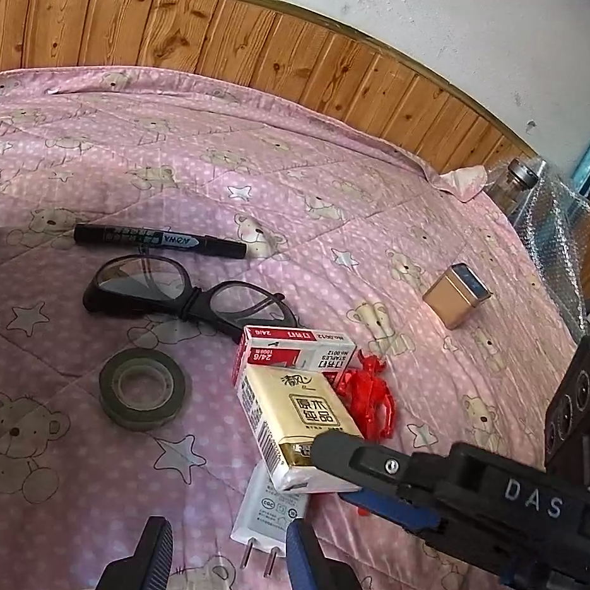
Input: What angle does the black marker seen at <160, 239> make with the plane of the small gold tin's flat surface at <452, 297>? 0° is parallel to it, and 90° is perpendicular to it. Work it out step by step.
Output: Ends: right <247, 252>; left <73, 233>
Axis, left to right (right, down, forward): (0.90, 0.17, 0.41)
Other normal: (-0.65, 0.19, -0.74)
Result: 58 degrees
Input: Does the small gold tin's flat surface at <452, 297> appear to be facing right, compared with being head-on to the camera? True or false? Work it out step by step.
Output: Normal (right, down, forward): (-0.65, 0.19, -0.74)
Result: false
